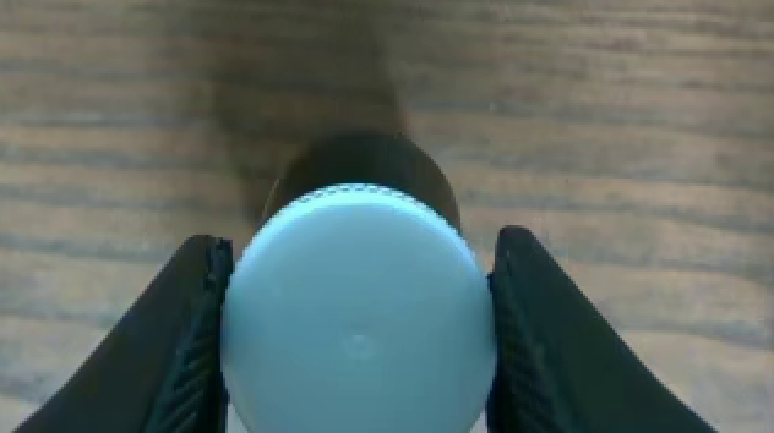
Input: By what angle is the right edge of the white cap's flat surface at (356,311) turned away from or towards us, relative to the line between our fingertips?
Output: towards by 3°
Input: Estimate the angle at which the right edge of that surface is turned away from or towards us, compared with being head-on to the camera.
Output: towards by 2°
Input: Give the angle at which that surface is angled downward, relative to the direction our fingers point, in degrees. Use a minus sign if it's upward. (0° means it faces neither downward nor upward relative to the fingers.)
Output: -40
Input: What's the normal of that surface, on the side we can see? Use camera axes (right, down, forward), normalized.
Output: x=0.01, y=0.04, z=-1.00
